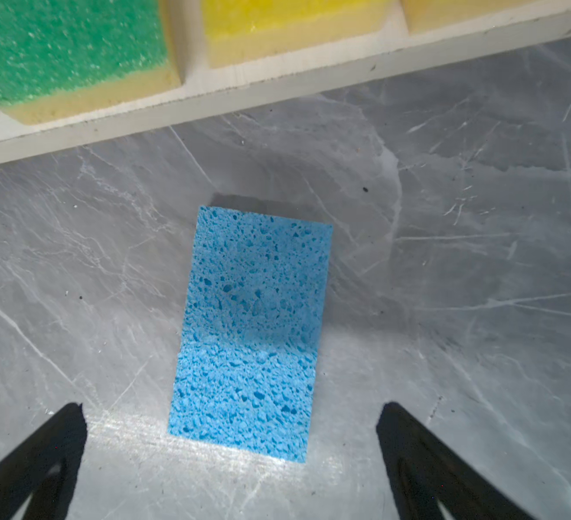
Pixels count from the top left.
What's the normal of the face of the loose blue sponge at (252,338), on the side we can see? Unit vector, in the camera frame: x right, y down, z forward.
(0.09, -0.05, -0.99)
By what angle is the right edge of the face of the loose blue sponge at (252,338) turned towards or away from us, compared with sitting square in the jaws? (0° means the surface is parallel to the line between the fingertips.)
Towards us by 5°.
